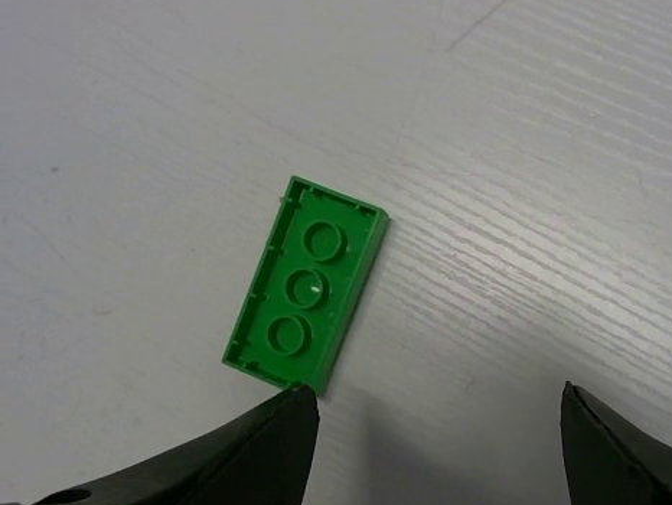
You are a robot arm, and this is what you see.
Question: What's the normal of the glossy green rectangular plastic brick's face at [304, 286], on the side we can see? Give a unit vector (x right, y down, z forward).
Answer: [-0.34, -0.13, -0.93]

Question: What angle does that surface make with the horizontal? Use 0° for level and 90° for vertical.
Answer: 1 deg.

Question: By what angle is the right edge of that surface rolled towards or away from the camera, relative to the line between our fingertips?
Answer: Towards by 8 deg.

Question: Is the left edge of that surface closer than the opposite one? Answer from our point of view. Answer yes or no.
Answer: No.

